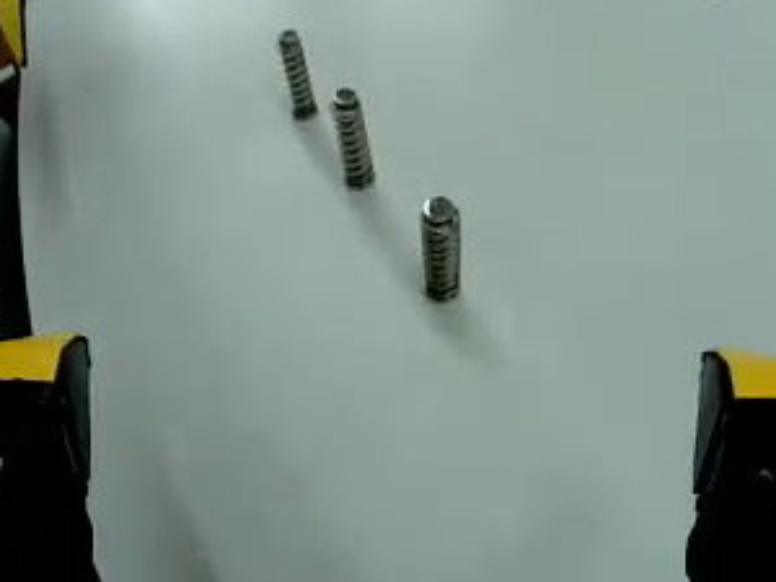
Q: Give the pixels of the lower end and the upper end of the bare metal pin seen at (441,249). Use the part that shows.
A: (443,301) and (439,197)
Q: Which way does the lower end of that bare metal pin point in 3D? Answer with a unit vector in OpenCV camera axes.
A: (0.09, 0.56, 0.82)
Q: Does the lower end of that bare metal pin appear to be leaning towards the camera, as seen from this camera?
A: no
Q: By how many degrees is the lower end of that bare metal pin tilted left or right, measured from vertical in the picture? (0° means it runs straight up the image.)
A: 2 degrees right
